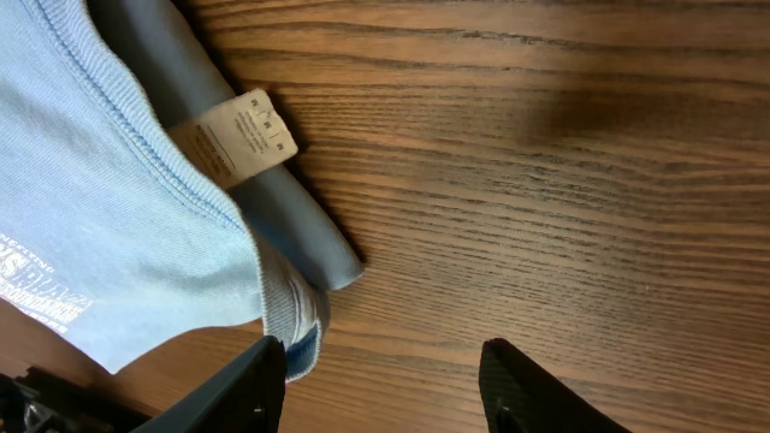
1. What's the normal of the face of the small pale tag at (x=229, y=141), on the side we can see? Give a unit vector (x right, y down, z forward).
[0.29, 0.24, -0.93]
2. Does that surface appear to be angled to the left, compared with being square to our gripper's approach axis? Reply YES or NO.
NO
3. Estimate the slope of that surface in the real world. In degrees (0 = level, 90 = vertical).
42 degrees
